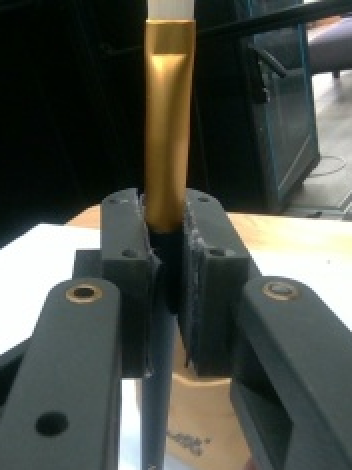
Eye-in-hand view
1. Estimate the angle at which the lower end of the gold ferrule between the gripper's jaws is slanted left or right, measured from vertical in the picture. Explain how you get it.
Ends: lower x=164, y=233; upper x=171, y=20
Result: left by 2°
